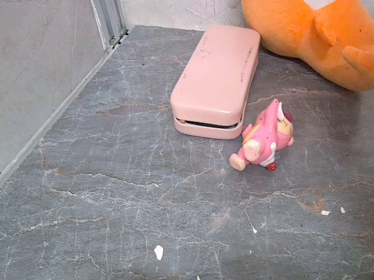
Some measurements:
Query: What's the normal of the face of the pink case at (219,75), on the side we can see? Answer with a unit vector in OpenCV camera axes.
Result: x=-0.11, y=-0.75, z=-0.65
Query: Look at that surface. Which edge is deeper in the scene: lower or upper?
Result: upper
